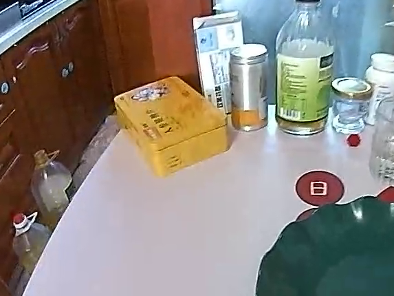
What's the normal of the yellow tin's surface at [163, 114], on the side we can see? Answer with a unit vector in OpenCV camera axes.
x=-0.13, y=-0.83, z=-0.54
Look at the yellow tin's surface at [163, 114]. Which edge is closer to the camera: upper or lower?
the lower edge
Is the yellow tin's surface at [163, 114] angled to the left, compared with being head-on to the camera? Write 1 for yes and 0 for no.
1
